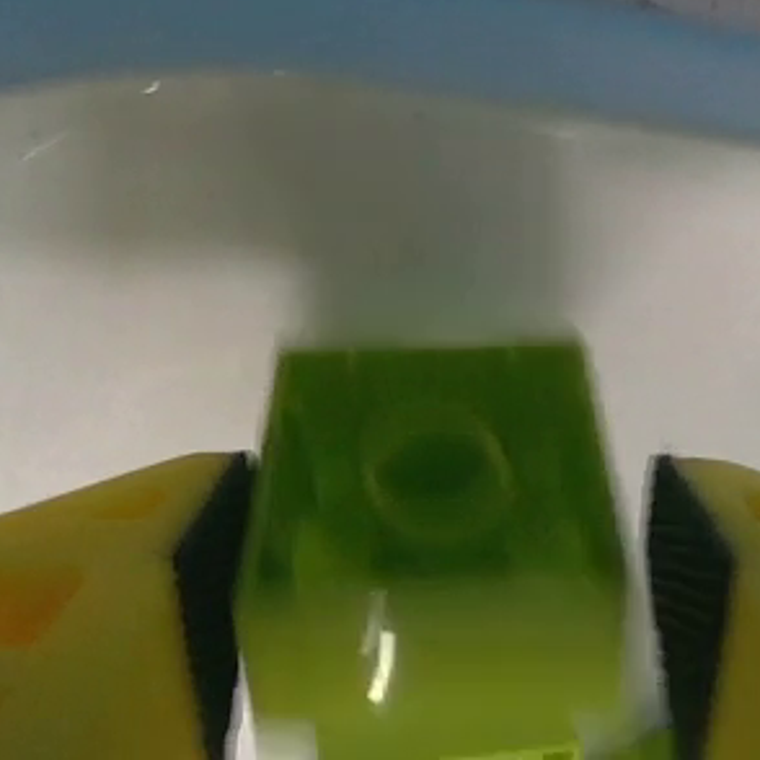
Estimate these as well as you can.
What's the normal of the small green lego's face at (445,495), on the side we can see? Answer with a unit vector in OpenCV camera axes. x=-0.02, y=-0.56, z=-0.83
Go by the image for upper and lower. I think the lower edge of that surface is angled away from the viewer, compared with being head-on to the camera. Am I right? No
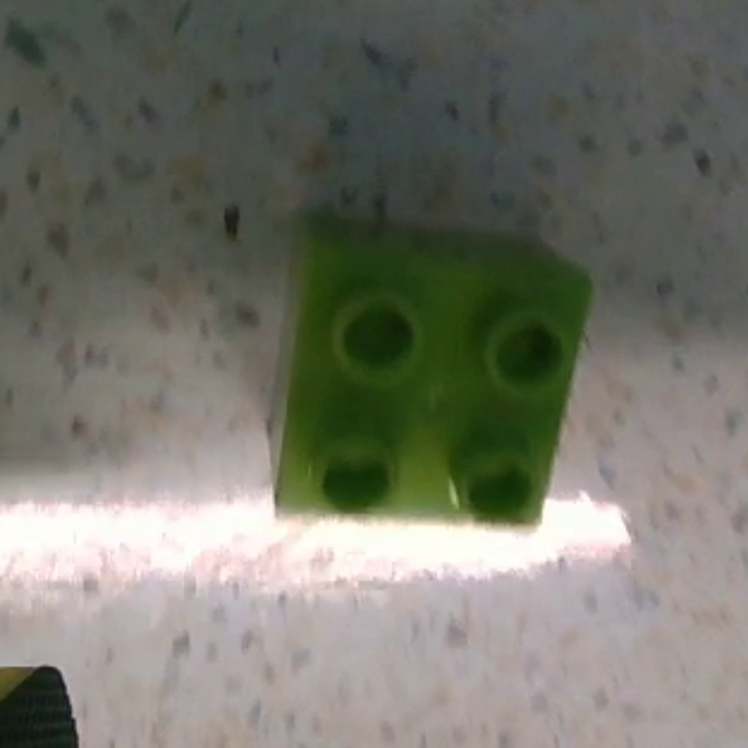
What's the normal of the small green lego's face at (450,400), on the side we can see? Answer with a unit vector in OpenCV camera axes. x=0.13, y=0.31, z=-0.94
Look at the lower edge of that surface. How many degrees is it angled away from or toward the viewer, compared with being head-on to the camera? 20° away
